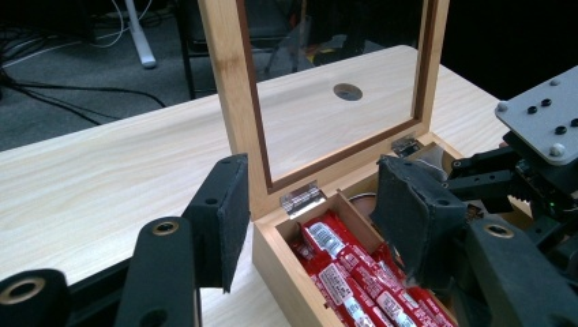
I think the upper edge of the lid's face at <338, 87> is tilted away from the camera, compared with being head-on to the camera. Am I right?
no
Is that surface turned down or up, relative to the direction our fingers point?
down
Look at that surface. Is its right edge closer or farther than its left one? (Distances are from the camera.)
farther
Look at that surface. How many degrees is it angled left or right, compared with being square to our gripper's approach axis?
35° right
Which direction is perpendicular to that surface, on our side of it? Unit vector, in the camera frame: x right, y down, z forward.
x=0.57, y=0.36, z=-0.74
